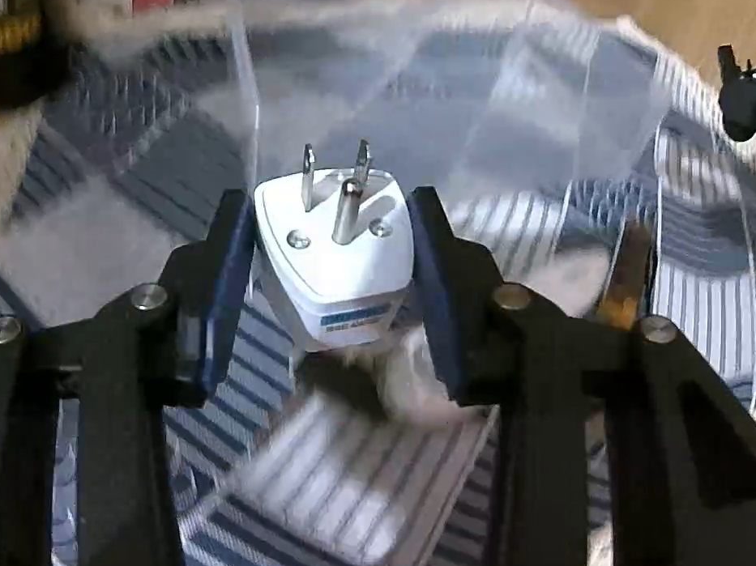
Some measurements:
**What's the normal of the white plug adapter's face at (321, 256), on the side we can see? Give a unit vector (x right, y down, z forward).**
(0.11, -0.39, -0.91)

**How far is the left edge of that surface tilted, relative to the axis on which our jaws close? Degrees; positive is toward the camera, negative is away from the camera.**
1

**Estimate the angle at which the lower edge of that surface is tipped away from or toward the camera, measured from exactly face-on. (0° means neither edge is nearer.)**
Toward by 26 degrees

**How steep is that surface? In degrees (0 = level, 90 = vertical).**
12 degrees

